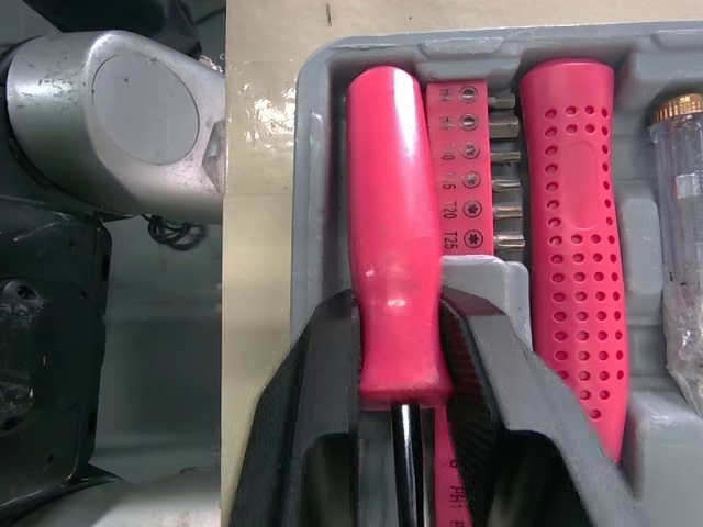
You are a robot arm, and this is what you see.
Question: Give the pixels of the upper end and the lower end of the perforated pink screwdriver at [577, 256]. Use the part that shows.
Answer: [552, 60] and [600, 459]

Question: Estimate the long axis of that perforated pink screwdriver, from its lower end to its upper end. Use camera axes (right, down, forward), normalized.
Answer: [-0.06, -0.99, 0.11]

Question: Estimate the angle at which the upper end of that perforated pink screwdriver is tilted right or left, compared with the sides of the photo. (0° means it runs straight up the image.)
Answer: 7° left.

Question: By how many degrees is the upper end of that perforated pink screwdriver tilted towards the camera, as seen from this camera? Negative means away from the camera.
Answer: -5

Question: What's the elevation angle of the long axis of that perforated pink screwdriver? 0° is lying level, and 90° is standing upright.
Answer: 1°.

